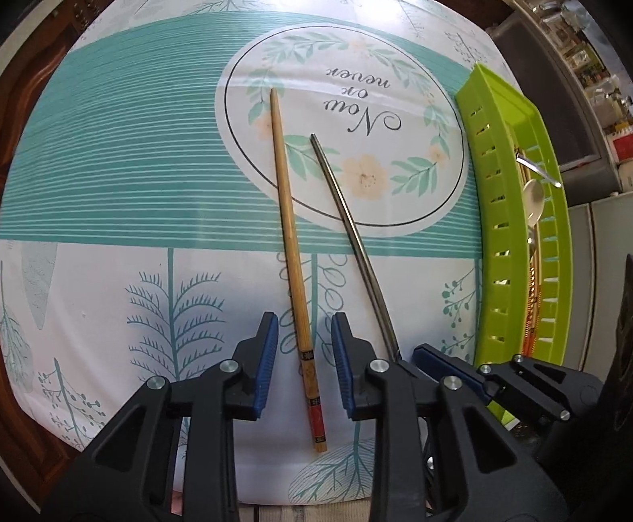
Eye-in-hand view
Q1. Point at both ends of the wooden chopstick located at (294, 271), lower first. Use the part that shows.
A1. (321, 452) and (272, 88)

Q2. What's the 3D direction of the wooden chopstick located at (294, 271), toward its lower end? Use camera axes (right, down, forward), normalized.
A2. [0.14, 0.99, -0.03]

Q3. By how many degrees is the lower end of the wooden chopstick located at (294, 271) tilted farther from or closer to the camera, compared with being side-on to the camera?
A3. 0 degrees

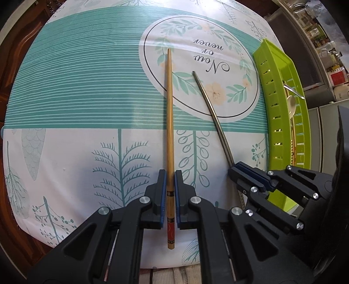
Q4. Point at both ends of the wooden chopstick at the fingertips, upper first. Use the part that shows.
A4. (169, 48) and (171, 249)

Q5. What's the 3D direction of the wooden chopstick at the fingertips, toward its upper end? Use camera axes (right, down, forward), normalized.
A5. [-0.02, -0.99, 0.11]

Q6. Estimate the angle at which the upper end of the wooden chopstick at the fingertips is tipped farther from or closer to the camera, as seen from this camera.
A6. 6 degrees farther

